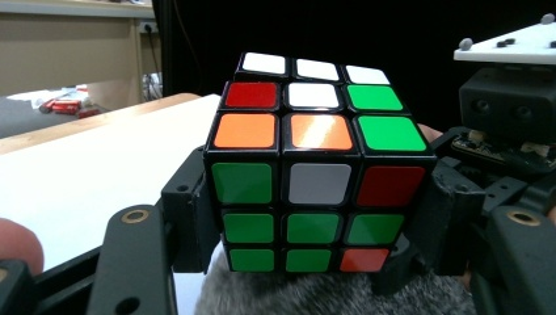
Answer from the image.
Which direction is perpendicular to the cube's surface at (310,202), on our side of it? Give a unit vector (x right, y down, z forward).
x=-0.04, y=0.58, z=-0.81
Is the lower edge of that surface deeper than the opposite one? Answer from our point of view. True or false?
True
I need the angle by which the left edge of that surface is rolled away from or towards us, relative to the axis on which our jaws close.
Away by 2°
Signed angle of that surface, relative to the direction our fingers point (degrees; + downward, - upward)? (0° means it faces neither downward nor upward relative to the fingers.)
17
